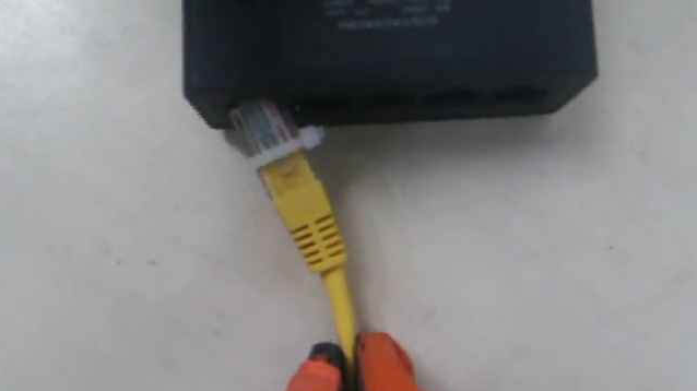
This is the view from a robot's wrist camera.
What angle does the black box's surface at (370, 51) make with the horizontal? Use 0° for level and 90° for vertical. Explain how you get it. Normal (right, down, forward): x=0.02, y=-0.10, z=-1.00
Up: x=0.04, y=-0.15, z=-0.99
Result: 3 degrees
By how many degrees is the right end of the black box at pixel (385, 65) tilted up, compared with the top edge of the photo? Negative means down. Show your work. Ends: right (596, 76); left (182, 53)
Result: -3
